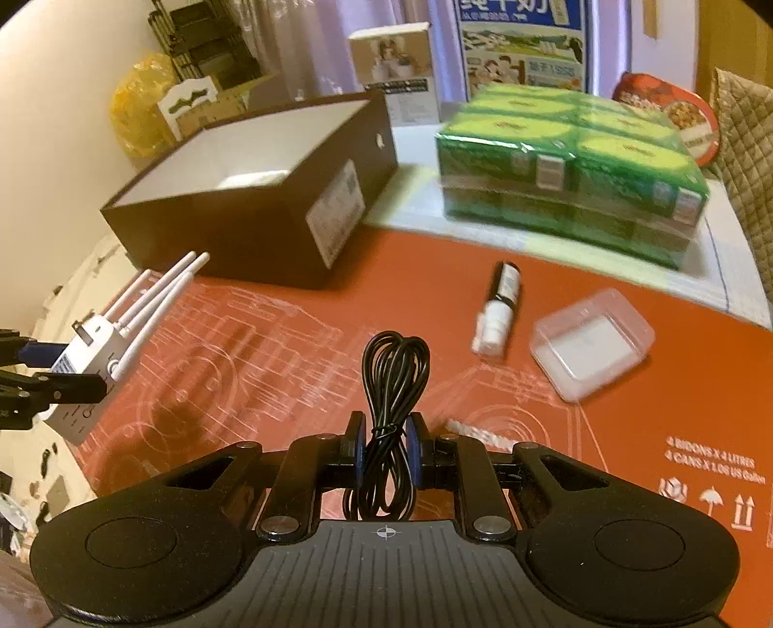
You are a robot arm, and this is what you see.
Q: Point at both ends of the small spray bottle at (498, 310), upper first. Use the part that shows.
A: (512, 263) and (483, 357)
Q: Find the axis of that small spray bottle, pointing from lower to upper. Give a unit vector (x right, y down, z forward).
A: [0.40, -0.80, 0.45]
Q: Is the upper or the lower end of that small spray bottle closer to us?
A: lower
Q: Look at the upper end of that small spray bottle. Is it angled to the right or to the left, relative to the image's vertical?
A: right
